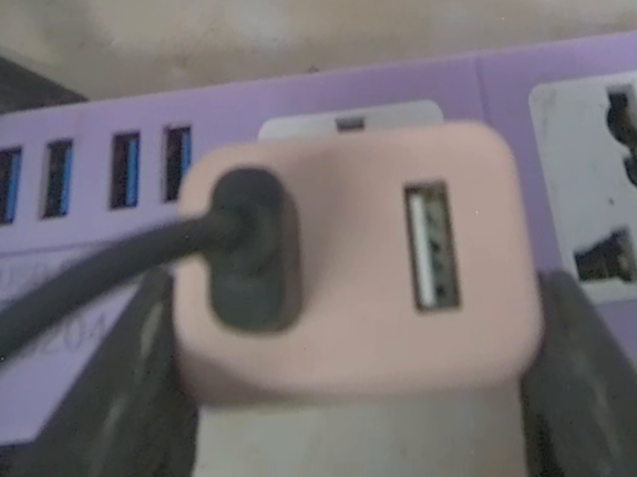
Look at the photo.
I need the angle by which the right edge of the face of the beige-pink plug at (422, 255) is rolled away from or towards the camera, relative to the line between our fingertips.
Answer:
0 deg
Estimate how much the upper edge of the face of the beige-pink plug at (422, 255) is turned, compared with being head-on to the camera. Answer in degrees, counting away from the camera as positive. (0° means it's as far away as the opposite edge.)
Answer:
1
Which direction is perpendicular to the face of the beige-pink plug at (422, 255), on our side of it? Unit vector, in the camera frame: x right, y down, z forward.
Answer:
x=-0.04, y=-0.04, z=-1.00
